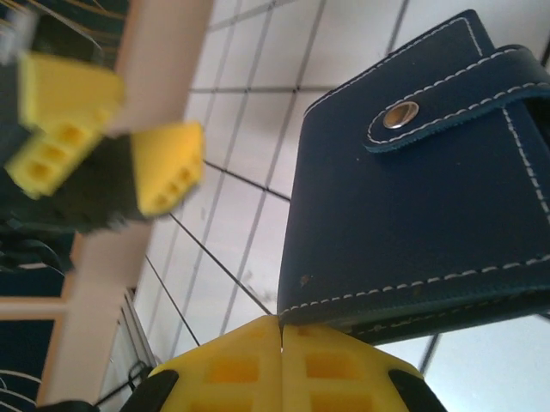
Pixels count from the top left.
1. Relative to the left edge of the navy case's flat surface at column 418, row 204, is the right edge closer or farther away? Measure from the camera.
closer
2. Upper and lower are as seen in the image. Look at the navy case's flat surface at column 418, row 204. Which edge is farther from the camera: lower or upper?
the upper edge
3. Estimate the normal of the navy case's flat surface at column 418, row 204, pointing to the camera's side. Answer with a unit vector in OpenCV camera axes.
(-0.64, -0.51, -0.57)
